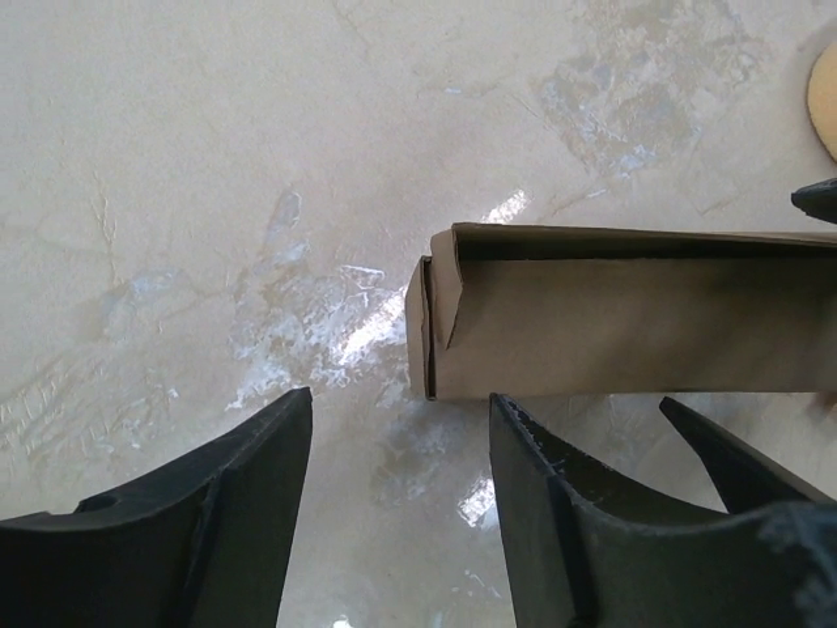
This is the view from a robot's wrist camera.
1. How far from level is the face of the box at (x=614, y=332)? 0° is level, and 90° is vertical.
8°
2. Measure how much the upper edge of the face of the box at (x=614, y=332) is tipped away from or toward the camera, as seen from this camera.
toward by 2°
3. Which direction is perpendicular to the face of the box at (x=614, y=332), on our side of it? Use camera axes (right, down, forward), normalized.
[0.05, 0.00, -1.00]
